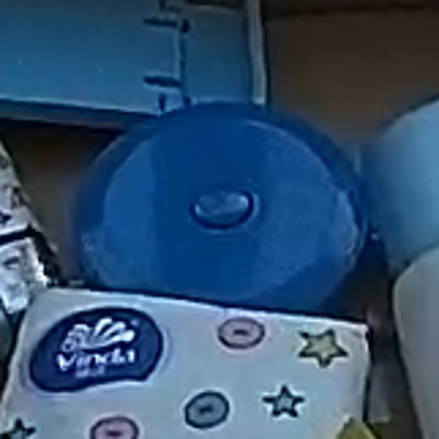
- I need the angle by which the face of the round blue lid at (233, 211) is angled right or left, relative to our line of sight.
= 4° left
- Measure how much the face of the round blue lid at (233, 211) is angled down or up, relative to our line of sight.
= 39° up
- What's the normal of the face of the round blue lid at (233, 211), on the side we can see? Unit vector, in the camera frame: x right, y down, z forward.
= [-0.06, -0.63, -0.78]
